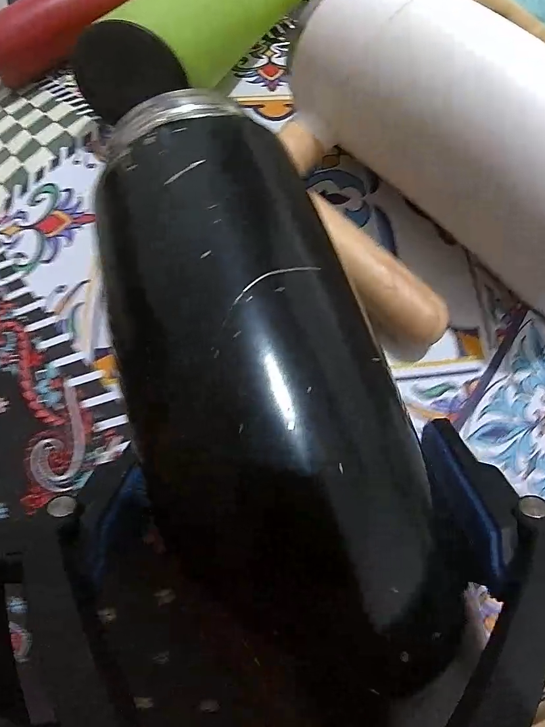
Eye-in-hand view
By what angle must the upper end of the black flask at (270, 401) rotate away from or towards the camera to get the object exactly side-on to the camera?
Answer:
Turn it 7 deg towards the camera
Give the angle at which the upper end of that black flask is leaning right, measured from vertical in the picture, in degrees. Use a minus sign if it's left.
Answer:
-21
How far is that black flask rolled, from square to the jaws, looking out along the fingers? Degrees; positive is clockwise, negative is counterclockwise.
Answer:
-24
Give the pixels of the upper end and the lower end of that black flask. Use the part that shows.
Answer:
(164, 91) and (396, 696)
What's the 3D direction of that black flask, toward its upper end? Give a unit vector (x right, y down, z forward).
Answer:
[-0.35, -0.93, 0.14]
